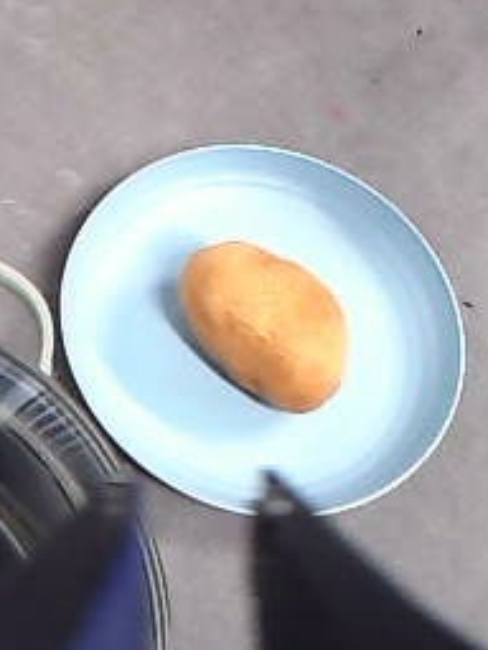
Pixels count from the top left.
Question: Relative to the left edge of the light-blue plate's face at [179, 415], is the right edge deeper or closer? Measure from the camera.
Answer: deeper

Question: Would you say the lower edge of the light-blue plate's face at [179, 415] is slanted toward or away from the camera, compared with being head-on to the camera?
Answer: toward

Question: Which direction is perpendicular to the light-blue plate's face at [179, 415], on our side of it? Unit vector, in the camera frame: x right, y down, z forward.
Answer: [0.21, -0.43, -0.88]

